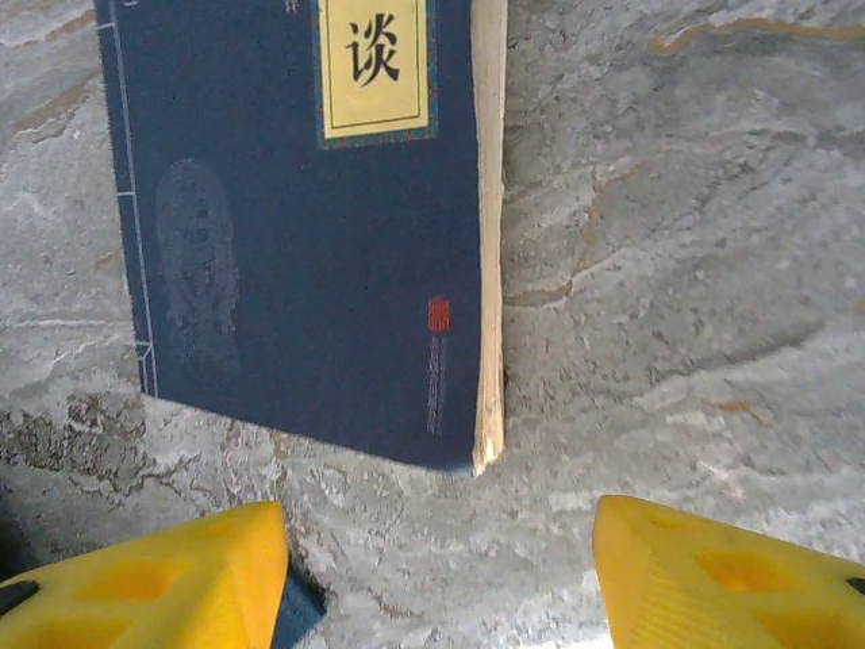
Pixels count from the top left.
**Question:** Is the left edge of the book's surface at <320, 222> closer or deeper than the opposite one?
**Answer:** Deeper.

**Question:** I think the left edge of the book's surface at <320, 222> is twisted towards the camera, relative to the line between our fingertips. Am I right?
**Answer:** Nope.

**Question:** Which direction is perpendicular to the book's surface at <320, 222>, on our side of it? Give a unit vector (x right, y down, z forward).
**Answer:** [-0.48, 0.16, -0.86]

